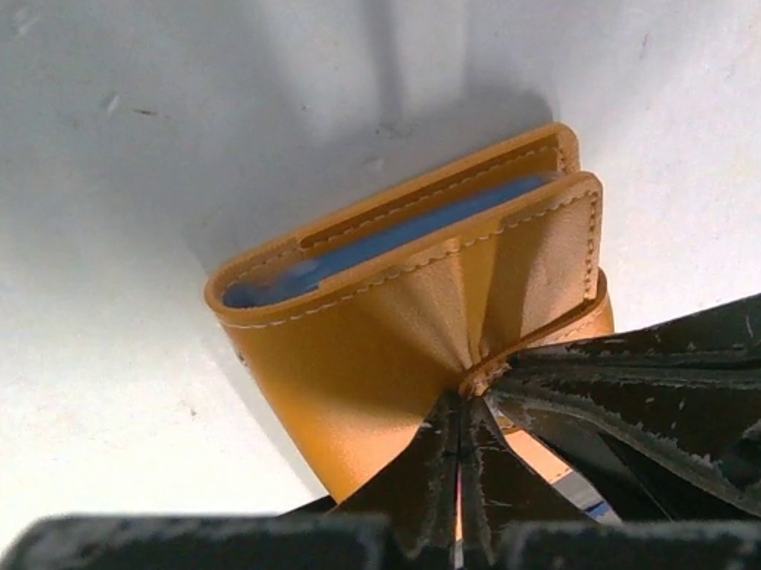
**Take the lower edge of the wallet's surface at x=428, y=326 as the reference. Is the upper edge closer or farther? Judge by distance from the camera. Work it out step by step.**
Normal (right, down, forward): x=0.37, y=0.54, z=-0.76
Result: Closer.

